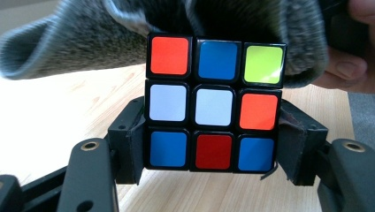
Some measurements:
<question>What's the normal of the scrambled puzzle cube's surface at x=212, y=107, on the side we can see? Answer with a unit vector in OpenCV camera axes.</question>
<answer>x=0.00, y=0.13, z=-0.99</answer>
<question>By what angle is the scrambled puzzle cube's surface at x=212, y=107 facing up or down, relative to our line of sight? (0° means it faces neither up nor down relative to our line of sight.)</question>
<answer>Down by 8°.</answer>
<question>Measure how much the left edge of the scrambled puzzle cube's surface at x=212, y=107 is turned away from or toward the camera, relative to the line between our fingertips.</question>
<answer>0°.</answer>
